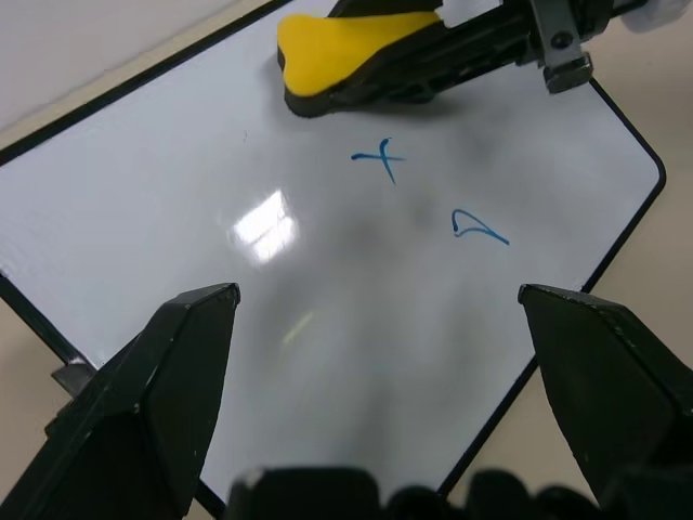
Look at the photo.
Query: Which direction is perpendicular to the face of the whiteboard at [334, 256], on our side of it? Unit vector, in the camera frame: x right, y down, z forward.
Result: [0.32, -0.19, -0.93]
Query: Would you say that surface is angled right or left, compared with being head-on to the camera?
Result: right
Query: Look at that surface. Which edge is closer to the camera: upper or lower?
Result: the lower edge
